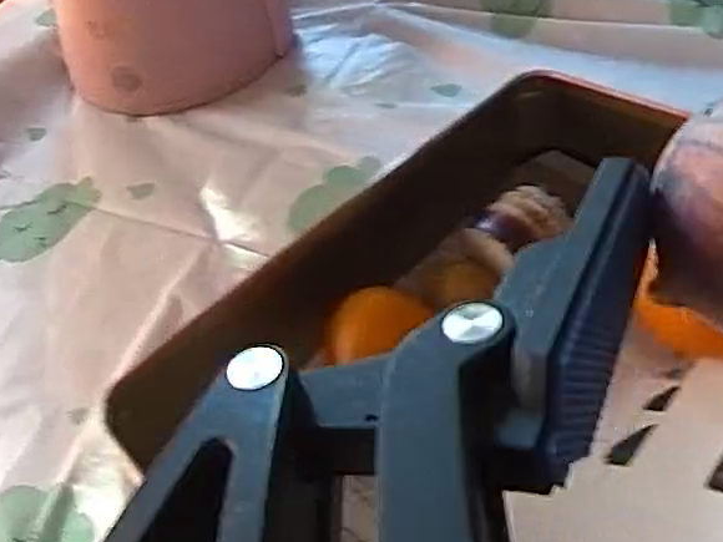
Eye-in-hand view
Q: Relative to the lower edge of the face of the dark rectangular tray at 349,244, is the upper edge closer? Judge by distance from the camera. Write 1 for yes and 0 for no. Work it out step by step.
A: Normal (right, down, forward): x=0.65, y=0.36, z=-0.67
Result: 1
